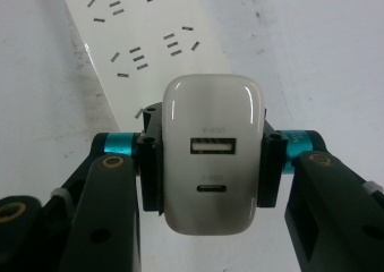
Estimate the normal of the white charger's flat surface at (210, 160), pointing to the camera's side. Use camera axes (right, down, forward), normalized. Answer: x=0.00, y=0.16, z=-0.99
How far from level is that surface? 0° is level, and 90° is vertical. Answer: 15°
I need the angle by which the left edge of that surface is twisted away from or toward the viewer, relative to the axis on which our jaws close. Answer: 3° away from the viewer
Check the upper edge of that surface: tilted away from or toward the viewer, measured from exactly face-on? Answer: Toward the viewer
